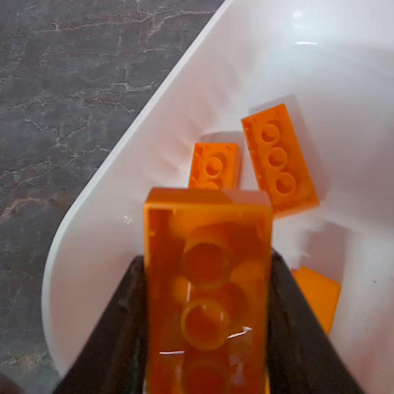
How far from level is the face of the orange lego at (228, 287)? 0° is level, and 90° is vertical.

34°

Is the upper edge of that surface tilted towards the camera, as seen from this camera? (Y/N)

Y

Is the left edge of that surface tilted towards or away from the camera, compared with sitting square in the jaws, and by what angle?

4° away

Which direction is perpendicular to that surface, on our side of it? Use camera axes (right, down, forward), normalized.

(-0.06, 0.27, -0.96)

